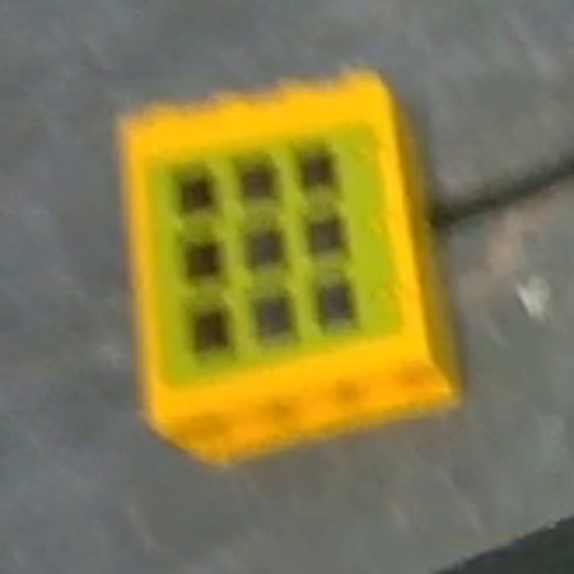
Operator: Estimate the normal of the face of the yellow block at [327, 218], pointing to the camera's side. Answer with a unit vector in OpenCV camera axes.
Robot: [-0.32, -0.40, -0.86]
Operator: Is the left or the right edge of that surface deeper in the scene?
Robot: left
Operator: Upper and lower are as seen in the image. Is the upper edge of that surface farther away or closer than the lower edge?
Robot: farther away
